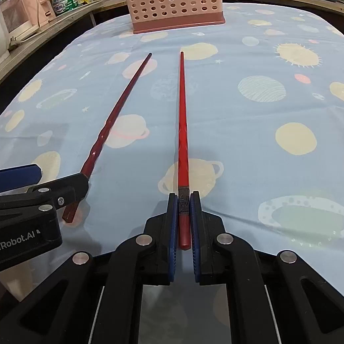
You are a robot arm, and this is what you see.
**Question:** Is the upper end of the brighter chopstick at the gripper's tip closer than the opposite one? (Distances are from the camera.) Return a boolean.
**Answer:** false

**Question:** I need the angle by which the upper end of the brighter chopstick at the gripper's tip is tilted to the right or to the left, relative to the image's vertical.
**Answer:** 1 degree left

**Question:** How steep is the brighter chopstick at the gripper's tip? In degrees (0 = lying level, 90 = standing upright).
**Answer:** 2 degrees

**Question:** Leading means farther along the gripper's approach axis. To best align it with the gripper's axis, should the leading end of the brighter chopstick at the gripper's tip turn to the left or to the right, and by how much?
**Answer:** turn it 1 degree right

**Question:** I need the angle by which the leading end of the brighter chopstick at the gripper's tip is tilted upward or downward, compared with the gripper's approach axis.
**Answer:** 35 degrees up

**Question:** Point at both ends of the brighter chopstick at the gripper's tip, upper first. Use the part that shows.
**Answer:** <181, 51> and <185, 250>

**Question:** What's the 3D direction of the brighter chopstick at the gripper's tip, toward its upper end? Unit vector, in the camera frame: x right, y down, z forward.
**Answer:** [0.02, -0.82, 0.56]

